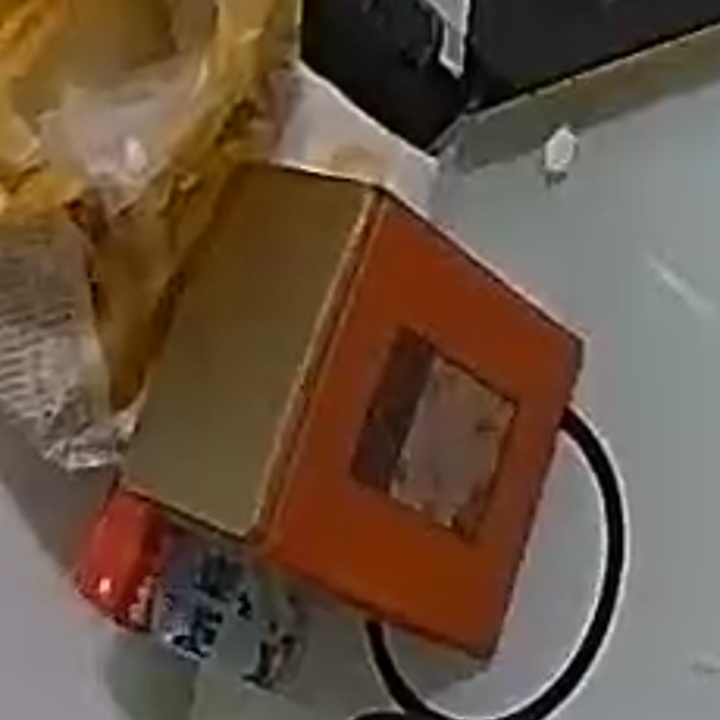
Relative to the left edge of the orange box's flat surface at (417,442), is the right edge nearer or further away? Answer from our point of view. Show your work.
Normal (right, down, forward): (0.67, 0.17, -0.72)
Result: Further away
